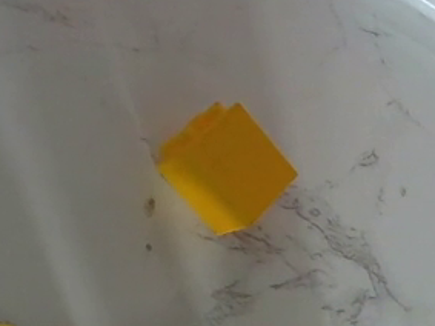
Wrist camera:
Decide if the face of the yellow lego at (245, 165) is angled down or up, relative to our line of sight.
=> up
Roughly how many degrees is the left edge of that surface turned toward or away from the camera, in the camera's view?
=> 25° toward the camera
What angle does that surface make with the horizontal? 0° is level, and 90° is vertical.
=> 3°
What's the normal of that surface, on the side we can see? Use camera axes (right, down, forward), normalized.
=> x=0.37, y=-0.18, z=-0.91
